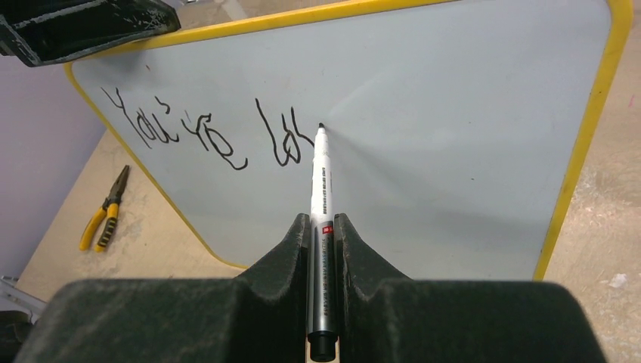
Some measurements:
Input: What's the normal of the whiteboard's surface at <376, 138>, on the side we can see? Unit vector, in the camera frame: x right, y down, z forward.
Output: (-0.35, 0.68, -0.64)
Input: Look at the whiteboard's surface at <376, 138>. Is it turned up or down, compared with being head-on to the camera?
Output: Down.
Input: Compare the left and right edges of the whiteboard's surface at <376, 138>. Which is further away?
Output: Left.
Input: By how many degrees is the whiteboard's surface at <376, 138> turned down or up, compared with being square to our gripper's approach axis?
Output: 1 degree down.
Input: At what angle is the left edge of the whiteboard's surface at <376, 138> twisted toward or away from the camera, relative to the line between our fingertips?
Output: 20 degrees away.
